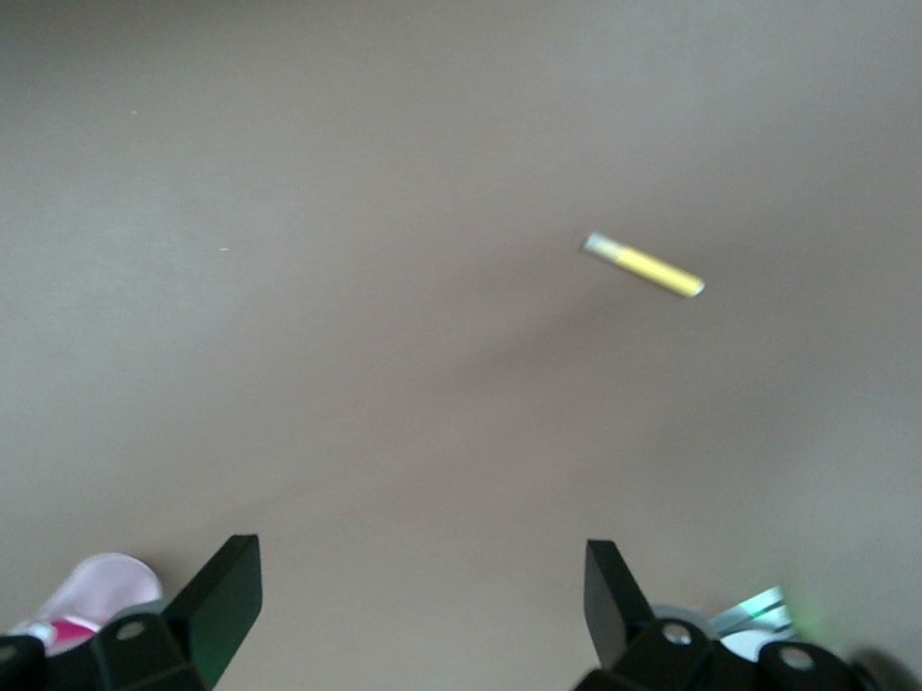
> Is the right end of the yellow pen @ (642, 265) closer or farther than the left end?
farther
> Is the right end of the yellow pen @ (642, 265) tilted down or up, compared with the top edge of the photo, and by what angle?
down by 25 deg
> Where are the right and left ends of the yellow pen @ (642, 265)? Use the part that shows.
(701, 292) and (585, 239)
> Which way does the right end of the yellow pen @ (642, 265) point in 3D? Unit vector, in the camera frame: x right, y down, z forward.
(0.91, 0.36, 0.18)
